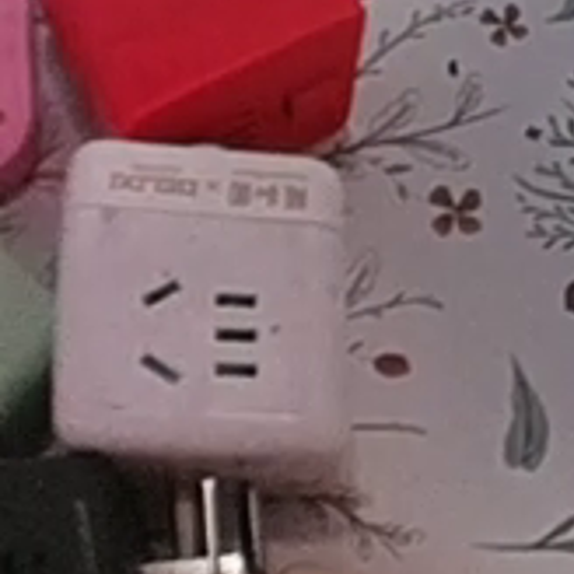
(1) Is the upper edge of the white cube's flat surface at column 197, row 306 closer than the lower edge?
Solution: No.
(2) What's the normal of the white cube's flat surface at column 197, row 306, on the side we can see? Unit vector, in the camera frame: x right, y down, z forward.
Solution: x=0.01, y=-0.27, z=-0.96
